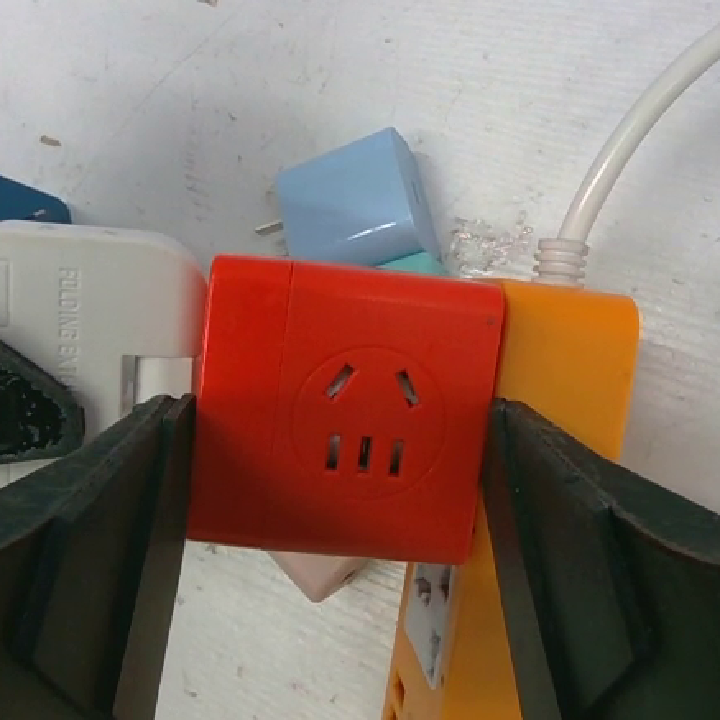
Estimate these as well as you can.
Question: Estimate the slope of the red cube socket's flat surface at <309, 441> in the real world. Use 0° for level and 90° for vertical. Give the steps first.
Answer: Normal (right, down, forward): x=0.09, y=0.14, z=-0.99
Up: x=-0.35, y=-0.08, z=-0.93
Result: 29°

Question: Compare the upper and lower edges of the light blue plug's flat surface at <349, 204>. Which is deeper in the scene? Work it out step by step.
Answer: Normal (right, down, forward): x=-0.36, y=-0.11, z=-0.93
Result: upper

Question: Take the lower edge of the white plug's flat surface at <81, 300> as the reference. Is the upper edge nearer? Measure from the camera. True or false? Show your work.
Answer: Normal (right, down, forward): x=0.21, y=0.27, z=-0.94
Result: true

